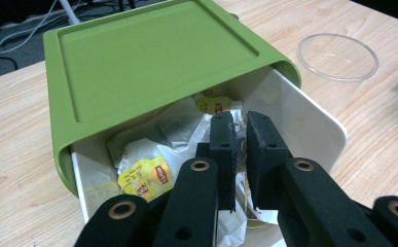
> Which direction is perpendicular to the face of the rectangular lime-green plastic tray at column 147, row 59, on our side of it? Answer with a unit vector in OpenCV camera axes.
x=-0.11, y=-0.63, z=-0.77
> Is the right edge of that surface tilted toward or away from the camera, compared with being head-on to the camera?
Toward the camera
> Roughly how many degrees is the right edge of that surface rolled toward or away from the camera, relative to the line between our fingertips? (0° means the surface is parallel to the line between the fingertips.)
2 deg toward the camera
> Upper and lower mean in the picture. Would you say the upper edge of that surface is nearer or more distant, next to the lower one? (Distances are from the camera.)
More distant
